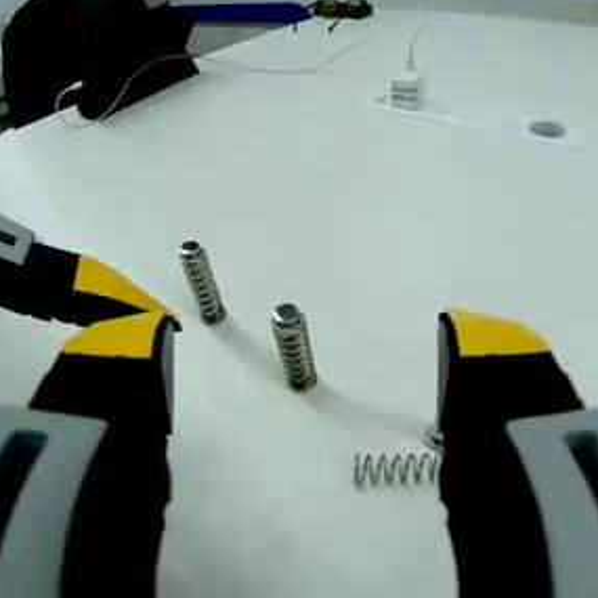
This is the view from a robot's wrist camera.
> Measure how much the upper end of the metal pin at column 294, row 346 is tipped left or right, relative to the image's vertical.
Left by 15°.
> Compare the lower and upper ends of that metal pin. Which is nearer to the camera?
The upper end.
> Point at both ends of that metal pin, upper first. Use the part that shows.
column 283, row 303 and column 305, row 389
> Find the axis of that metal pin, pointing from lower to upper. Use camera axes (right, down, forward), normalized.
x=-0.15, y=-0.69, z=-0.70
